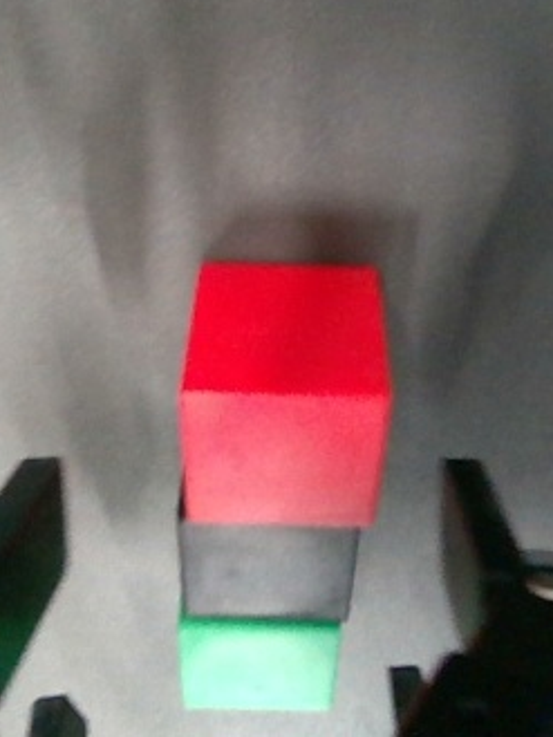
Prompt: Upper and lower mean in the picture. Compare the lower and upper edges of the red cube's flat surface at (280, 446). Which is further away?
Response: Lower

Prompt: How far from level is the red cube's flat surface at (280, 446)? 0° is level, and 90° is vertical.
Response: 3 degrees

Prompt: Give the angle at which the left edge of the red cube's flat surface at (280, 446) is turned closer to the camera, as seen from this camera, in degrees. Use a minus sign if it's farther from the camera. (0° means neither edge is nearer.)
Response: -1

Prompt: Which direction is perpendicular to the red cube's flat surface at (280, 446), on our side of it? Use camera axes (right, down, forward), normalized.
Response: (-0.01, 0.64, -0.77)

